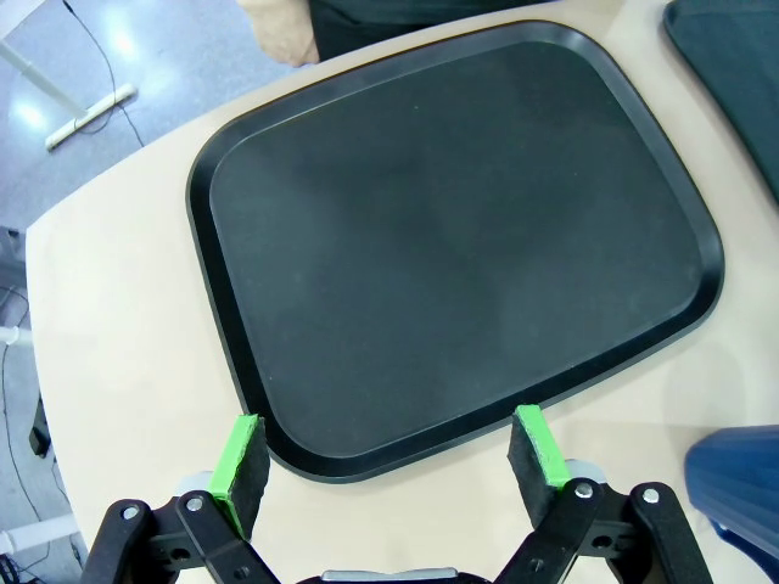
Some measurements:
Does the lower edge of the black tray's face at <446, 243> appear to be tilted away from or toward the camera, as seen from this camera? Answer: toward
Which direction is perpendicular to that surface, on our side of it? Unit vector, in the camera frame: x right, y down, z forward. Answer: (-0.08, -0.20, -0.98)
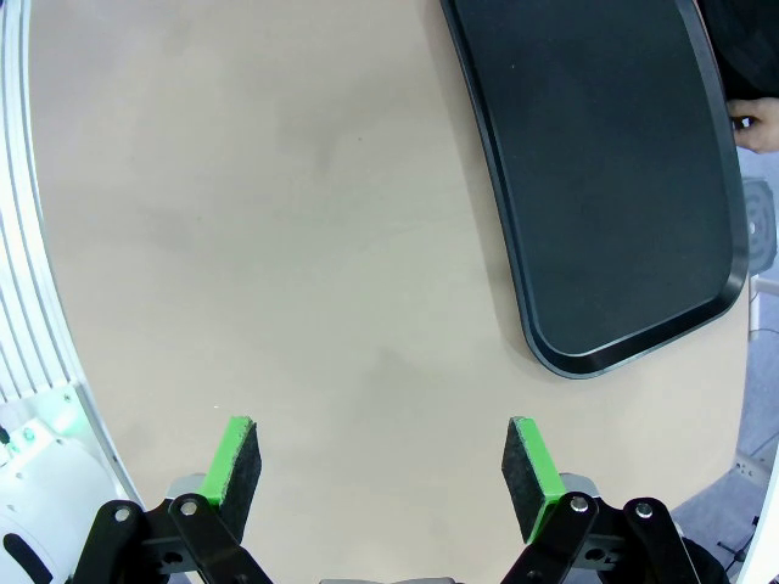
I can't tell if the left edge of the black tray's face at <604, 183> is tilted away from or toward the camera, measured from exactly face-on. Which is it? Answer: toward
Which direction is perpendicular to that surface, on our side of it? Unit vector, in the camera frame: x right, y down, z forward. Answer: (0.15, 0.15, -0.98)
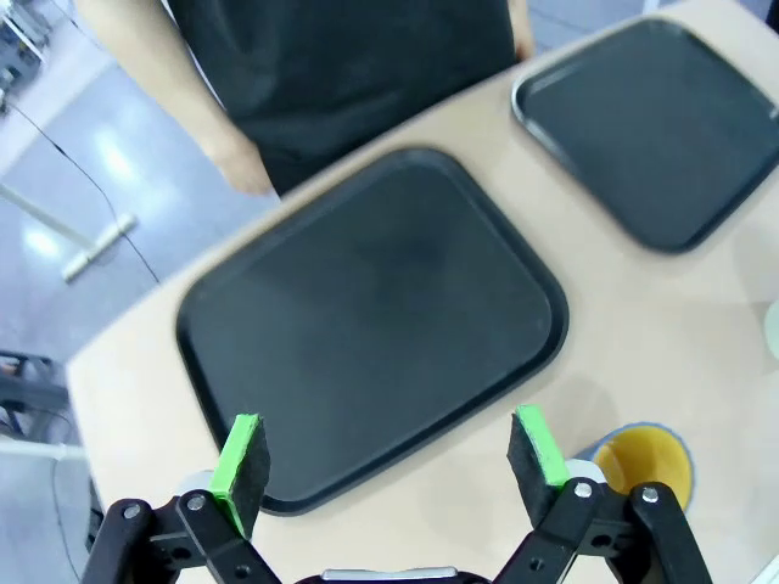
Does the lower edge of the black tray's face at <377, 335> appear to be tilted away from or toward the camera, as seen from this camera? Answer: toward
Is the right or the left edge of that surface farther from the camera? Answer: left
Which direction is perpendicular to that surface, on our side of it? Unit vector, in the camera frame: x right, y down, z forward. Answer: (-0.19, -0.32, -0.93)
